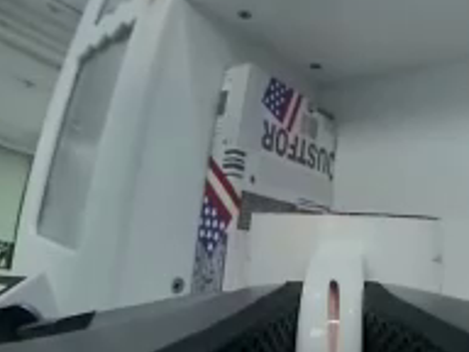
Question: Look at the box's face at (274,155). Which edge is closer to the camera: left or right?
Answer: Left

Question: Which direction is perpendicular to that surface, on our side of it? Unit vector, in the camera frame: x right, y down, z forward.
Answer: x=0.67, y=-0.06, z=-0.74

